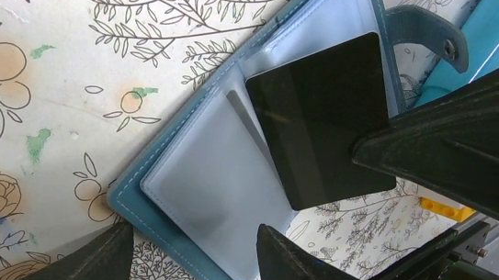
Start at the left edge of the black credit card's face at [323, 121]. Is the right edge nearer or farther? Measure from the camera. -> Farther.
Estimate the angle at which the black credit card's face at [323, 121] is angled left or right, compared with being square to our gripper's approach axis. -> 2° left.
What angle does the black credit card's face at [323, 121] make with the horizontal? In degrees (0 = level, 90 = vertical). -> 38°.
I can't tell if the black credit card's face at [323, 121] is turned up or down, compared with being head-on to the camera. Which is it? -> Down.
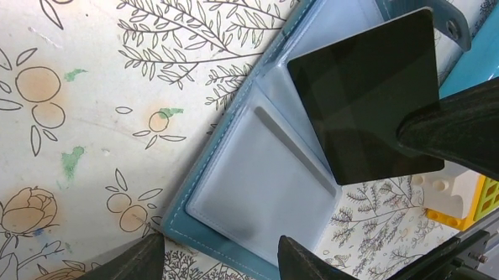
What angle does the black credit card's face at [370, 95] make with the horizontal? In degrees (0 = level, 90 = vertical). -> 54°.
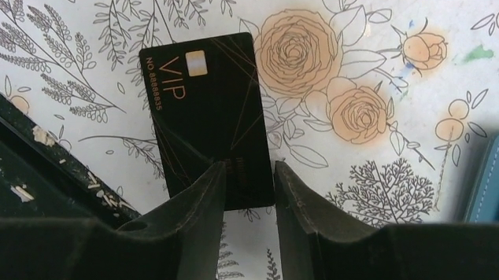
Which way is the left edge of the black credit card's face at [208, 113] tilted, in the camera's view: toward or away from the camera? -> Away from the camera.
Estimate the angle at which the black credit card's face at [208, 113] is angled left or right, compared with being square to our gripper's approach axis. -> 4° left.
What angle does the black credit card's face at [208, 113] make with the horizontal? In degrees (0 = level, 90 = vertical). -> 0°.
